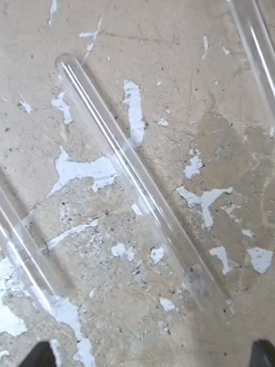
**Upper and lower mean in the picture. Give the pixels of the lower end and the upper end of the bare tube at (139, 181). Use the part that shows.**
(220, 310) and (60, 55)

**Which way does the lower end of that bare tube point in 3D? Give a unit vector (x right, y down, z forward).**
x=0.56, y=0.83, z=0.03

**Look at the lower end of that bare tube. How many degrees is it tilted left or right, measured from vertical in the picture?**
right by 32°

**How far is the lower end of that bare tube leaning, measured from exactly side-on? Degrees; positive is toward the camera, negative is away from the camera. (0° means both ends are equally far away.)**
-2

